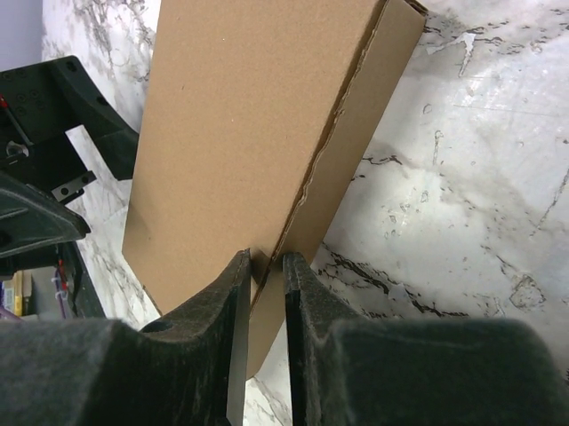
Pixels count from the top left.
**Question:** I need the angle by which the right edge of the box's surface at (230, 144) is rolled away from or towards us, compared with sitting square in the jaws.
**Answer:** 45° towards us.

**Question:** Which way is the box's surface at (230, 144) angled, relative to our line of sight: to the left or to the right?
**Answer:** To the left.

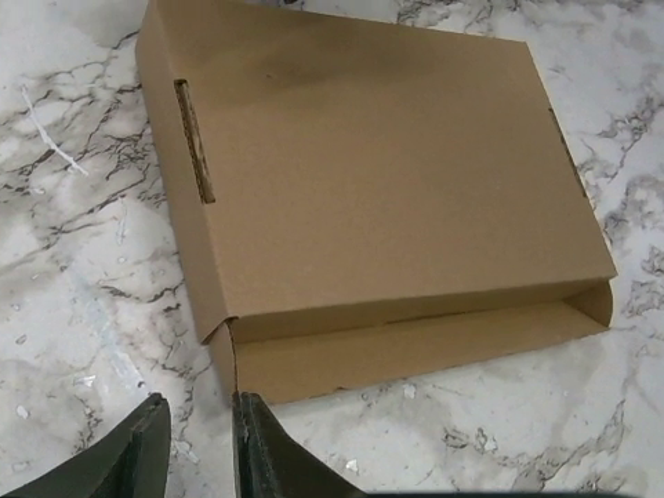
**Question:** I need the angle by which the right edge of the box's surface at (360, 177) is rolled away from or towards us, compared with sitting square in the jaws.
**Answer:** 20° away from us.

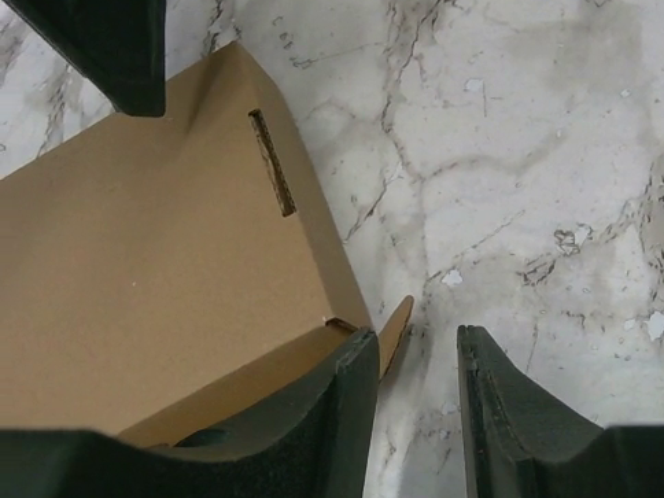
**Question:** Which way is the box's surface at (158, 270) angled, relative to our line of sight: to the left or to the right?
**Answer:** To the left.

